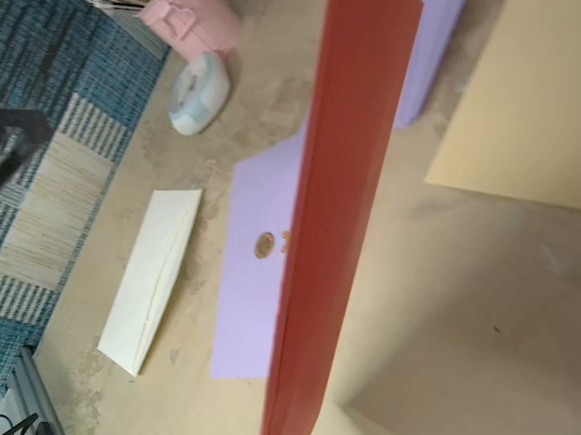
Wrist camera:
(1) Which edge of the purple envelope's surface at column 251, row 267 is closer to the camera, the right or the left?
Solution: Right.
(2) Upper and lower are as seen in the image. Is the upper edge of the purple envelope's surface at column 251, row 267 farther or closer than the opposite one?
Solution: Farther.
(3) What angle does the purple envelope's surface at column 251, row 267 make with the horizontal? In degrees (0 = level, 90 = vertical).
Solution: 0°.
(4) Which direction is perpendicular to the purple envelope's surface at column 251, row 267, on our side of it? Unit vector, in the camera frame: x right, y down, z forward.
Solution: x=-0.60, y=-0.41, z=-0.69
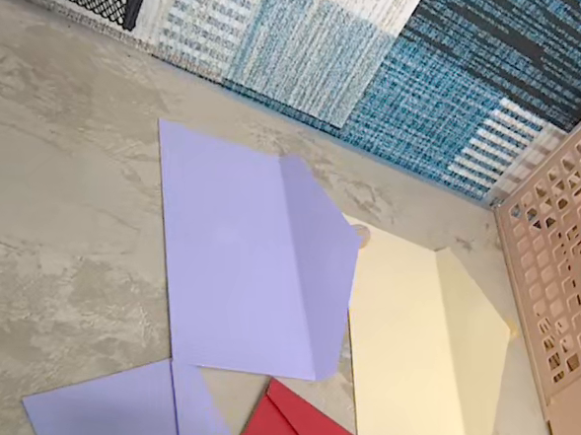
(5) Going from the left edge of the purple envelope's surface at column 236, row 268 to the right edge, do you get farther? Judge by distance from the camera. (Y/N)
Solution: Y
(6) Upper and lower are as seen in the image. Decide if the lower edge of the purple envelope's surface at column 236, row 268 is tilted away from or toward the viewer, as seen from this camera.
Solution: Toward.
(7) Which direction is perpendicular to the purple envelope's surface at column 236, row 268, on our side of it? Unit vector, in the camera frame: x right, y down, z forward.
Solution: x=0.44, y=-0.63, z=-0.64
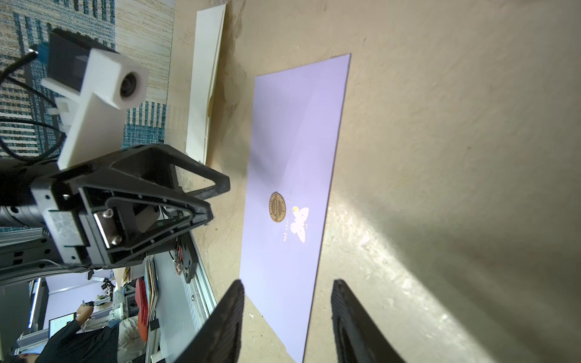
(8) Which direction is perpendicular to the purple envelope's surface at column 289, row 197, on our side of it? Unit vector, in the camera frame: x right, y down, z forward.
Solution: x=-0.75, y=0.04, z=-0.67
